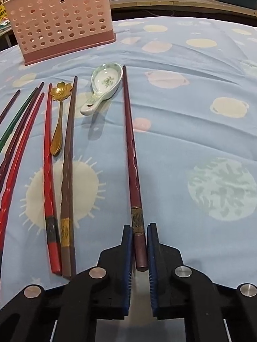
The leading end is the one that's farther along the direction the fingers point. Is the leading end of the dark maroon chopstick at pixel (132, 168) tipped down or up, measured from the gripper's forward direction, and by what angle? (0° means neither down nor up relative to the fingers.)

Up by 41 deg

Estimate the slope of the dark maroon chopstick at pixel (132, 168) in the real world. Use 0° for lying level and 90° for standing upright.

0 deg

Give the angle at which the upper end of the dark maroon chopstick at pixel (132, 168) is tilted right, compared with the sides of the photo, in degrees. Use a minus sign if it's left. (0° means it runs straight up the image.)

-5

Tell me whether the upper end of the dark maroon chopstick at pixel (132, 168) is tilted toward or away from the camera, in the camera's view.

Away from the camera

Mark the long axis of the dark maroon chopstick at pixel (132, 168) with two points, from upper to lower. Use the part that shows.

(124, 66) and (142, 271)

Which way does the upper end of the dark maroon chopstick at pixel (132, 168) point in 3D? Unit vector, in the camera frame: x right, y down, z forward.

x=-0.06, y=-0.80, z=0.60

